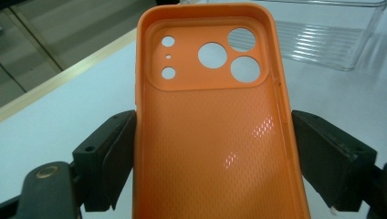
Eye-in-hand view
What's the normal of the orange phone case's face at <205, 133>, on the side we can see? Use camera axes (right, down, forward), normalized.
x=0.00, y=-0.26, z=-0.97

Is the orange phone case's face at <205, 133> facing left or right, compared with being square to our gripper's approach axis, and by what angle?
0 degrees

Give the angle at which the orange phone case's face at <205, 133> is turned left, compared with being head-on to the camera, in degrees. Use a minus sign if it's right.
-3

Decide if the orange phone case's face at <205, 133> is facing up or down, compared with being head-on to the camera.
Up

